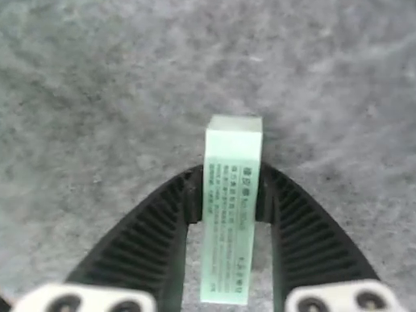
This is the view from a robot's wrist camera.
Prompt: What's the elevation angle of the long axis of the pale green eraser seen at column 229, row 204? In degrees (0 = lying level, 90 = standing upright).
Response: 2°

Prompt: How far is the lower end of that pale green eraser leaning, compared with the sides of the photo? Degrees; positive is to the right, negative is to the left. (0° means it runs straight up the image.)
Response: -4

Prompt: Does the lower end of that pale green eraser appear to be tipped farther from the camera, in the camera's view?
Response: Yes

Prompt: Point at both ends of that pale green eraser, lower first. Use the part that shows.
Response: column 223, row 304 and column 235, row 115

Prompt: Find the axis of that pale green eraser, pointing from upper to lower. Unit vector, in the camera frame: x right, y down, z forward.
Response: (-0.03, 0.92, 0.39)

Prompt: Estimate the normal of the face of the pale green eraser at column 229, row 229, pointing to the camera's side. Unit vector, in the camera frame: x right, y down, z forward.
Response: (-0.17, 0.36, -0.92)

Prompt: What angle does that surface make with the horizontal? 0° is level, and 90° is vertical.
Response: 4°

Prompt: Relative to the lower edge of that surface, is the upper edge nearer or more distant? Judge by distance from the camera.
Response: Nearer

